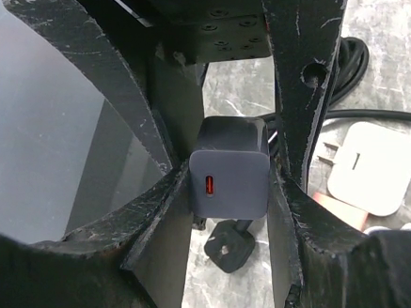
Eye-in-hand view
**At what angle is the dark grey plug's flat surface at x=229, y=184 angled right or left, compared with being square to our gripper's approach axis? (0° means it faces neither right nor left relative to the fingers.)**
0°

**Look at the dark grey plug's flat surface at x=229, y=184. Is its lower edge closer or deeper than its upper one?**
deeper

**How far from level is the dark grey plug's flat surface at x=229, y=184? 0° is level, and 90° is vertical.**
42°

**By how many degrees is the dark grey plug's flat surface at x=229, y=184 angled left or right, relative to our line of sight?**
left by 3°

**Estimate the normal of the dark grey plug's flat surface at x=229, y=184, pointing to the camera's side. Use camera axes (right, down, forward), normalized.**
[-0.11, 0.43, -0.89]

